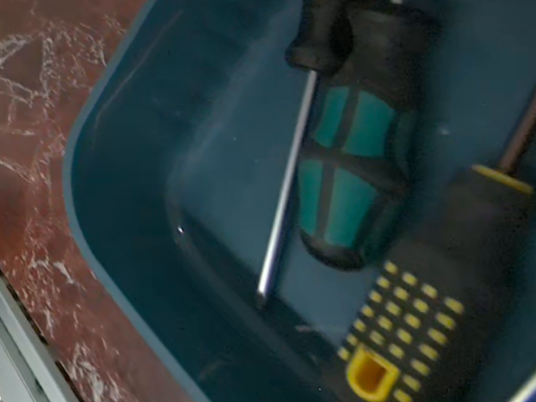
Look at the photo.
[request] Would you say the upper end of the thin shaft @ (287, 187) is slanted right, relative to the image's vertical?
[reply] yes
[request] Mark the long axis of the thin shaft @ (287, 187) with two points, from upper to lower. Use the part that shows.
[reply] (313, 70) and (260, 308)
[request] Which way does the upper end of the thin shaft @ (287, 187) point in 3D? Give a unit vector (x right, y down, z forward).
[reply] (0.30, -0.95, -0.01)
